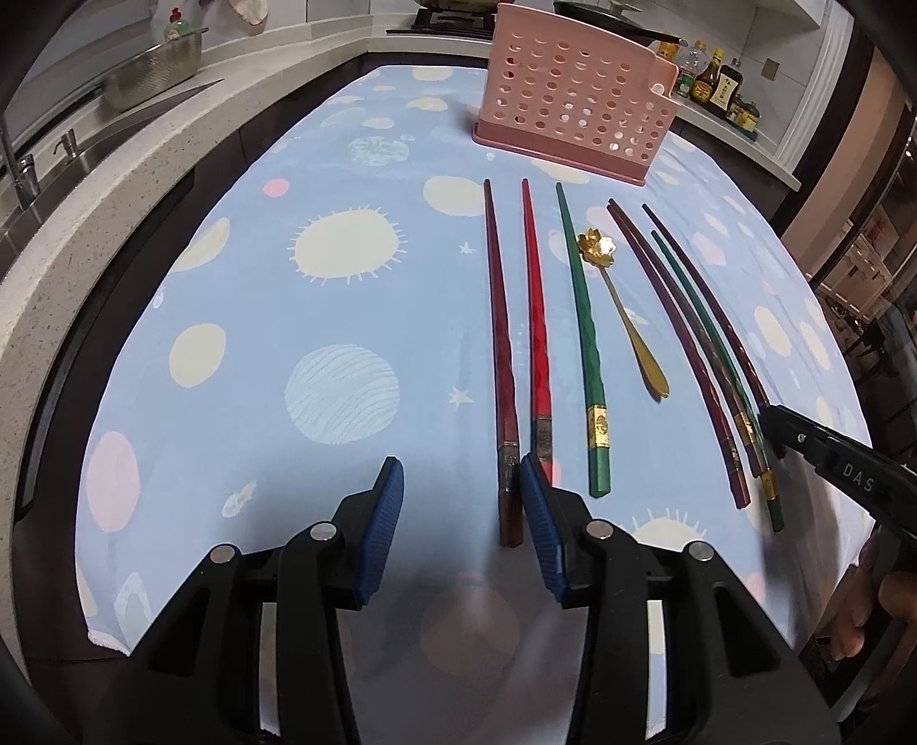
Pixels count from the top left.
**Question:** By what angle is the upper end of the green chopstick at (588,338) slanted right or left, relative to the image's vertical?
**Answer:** left by 8 degrees

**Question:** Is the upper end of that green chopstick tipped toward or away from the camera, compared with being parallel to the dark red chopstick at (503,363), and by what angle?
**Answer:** away from the camera by 4 degrees

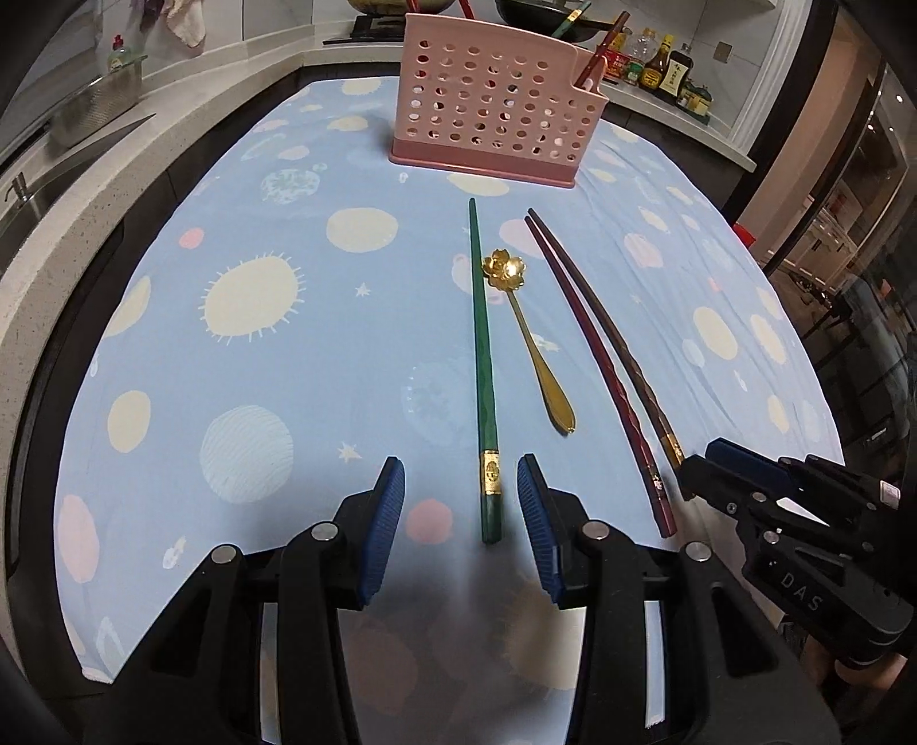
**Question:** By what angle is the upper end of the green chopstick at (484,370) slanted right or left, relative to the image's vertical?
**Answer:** left by 4 degrees

